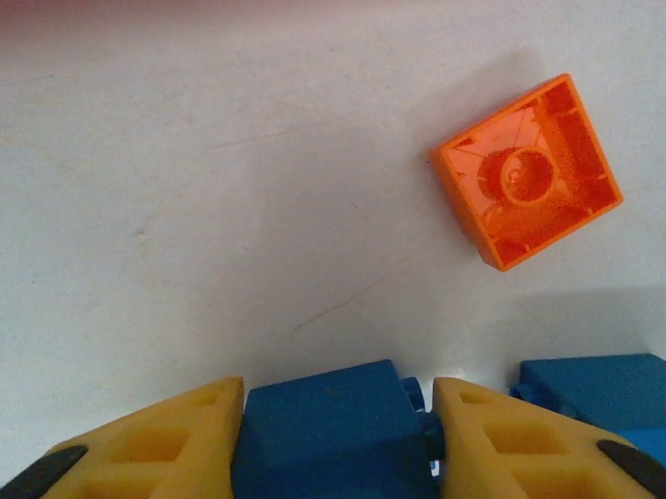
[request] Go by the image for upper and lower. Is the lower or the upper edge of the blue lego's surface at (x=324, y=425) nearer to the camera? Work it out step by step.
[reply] Normal (right, down, forward): (-0.16, -0.96, -0.22)
Result: Lower
